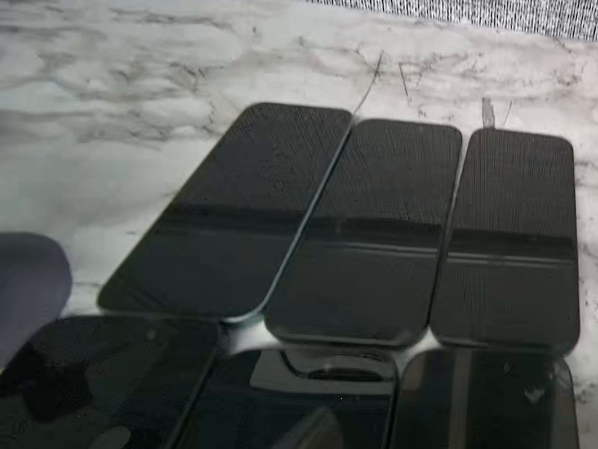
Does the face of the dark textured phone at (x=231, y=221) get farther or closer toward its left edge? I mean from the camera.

farther

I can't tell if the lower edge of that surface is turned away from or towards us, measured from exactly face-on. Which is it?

towards

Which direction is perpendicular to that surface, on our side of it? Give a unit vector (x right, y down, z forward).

x=-0.30, y=-0.64, z=-0.71

